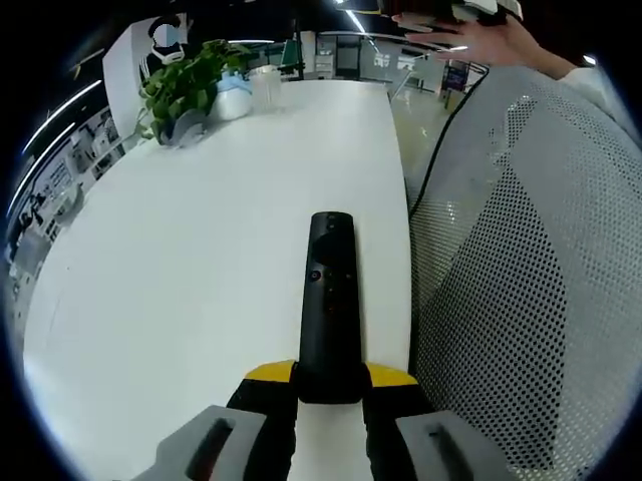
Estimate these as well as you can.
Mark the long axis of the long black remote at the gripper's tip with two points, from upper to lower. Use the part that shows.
(331, 211) and (329, 403)
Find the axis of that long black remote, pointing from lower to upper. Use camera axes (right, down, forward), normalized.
(0.04, -0.80, 0.60)
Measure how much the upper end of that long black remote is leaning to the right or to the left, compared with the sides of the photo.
right by 1 degree
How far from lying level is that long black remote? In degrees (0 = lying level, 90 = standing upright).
3 degrees
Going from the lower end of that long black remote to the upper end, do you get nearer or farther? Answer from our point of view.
farther
